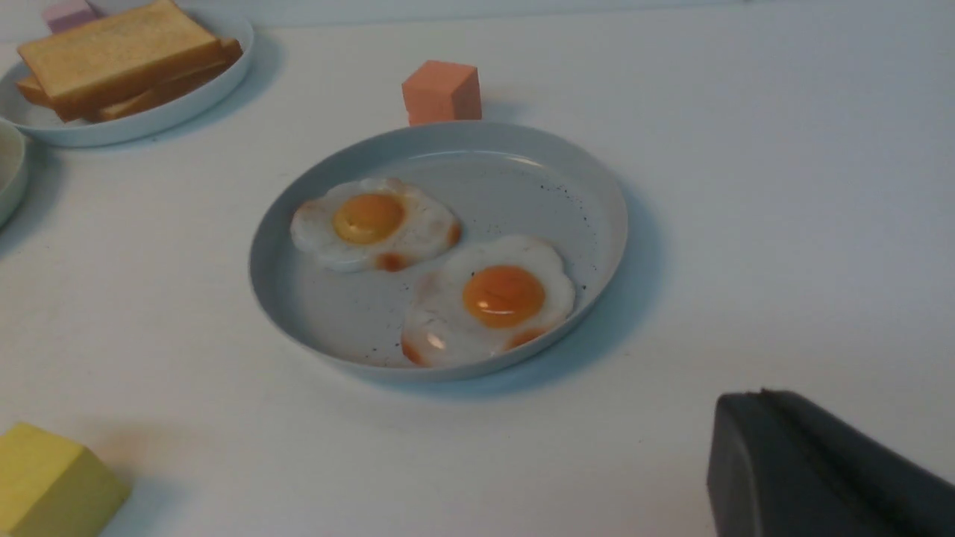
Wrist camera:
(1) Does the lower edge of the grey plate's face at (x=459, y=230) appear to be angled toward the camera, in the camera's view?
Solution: Yes.
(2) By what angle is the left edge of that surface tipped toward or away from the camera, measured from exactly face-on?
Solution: Away from the camera by 6°.
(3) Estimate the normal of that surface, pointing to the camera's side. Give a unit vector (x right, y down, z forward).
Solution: x=-0.05, y=-0.74, z=-0.66
